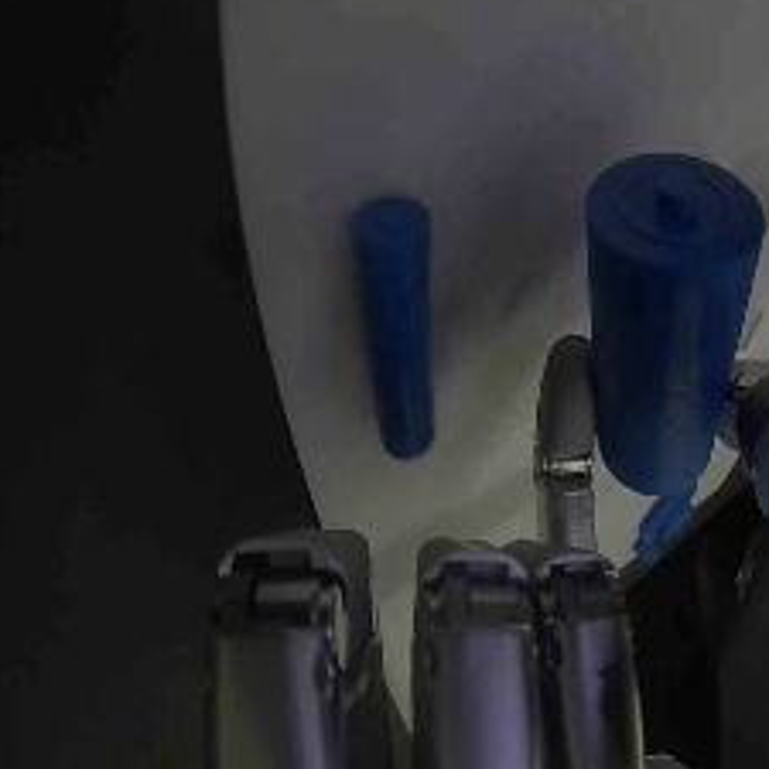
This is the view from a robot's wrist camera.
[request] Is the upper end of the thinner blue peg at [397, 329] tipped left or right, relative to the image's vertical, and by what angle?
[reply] 4 deg left
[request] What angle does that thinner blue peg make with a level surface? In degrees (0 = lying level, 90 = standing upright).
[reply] 1 deg
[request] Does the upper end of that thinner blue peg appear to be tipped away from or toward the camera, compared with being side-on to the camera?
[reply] toward the camera
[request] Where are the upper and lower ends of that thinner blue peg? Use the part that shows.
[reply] [390, 195] and [410, 460]
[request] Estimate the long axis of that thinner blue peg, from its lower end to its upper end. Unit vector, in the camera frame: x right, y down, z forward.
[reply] (-0.12, -0.72, -0.68)
